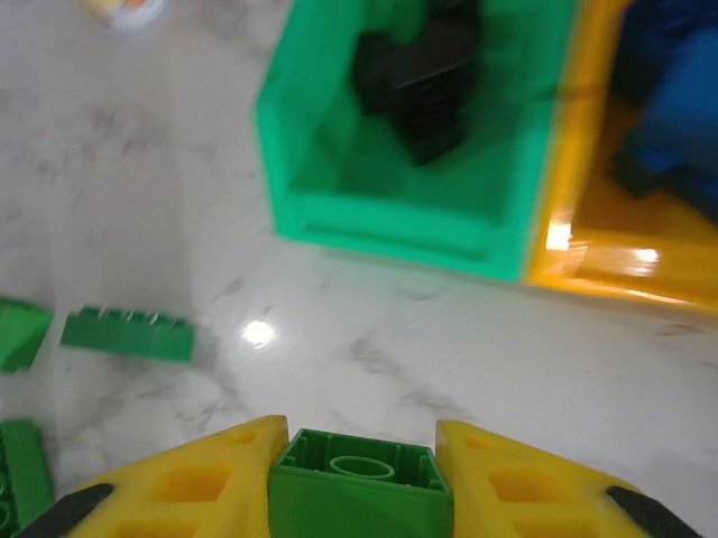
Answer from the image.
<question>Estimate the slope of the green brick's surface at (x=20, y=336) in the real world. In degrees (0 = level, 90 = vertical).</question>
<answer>90 degrees</answer>
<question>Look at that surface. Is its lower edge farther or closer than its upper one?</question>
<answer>Farther</answer>
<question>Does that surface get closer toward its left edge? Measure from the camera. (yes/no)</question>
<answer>Yes</answer>
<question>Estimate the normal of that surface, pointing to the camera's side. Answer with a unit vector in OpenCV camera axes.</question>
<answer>(0.91, 0.27, -0.32)</answer>
